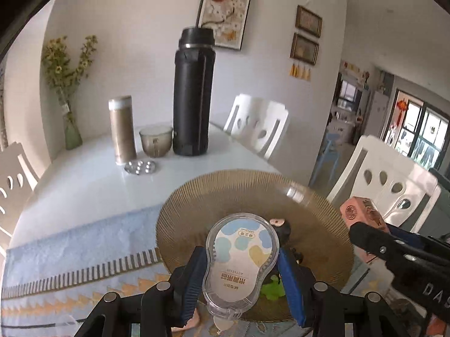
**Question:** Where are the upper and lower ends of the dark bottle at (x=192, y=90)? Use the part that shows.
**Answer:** (x=199, y=27) and (x=190, y=155)

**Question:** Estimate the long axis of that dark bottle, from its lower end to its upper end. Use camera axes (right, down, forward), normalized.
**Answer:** x=0.07, y=-0.89, z=-0.45

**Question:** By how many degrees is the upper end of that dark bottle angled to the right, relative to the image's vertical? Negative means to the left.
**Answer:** 4

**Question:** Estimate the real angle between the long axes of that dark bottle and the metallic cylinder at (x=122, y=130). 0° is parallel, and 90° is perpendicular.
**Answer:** 1 deg

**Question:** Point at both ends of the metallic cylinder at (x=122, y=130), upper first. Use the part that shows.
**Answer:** (x=120, y=97) and (x=127, y=163)

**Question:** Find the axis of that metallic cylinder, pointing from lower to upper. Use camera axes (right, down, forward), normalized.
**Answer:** x=0.09, y=-0.88, z=-0.47

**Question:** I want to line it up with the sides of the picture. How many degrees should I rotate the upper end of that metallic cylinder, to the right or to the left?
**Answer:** Turn it to the right by 6 deg

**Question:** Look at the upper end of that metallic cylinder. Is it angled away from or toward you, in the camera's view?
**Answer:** Toward me

